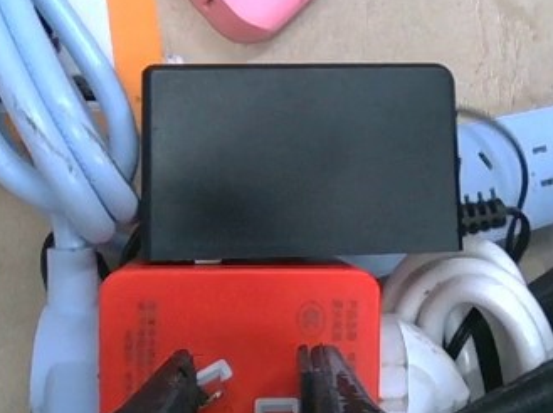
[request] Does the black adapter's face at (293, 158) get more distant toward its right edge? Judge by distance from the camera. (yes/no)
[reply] yes
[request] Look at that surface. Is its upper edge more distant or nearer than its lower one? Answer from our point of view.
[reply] more distant
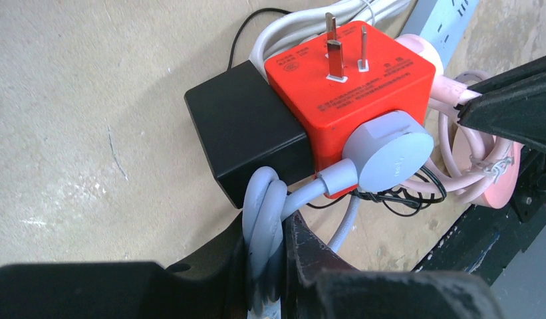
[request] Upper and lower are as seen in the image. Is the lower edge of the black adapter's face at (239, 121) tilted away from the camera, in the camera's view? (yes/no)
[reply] no
